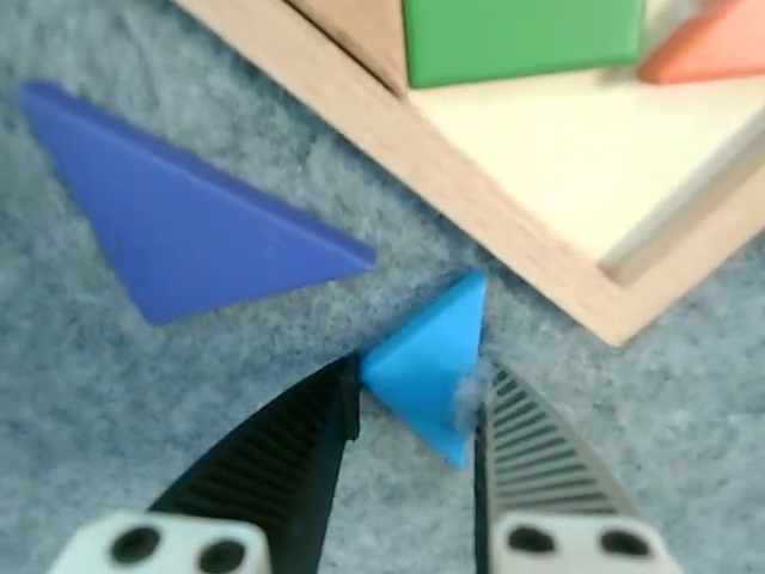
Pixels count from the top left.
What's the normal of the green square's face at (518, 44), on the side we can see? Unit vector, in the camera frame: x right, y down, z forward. x=-0.05, y=0.45, z=-0.89
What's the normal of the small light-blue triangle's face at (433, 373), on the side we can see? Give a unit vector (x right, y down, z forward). x=-0.04, y=0.45, z=-0.89
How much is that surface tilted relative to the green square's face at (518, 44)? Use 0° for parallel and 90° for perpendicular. 0°
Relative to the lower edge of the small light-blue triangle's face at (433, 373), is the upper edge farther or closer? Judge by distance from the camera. closer
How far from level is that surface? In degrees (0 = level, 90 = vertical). 1°
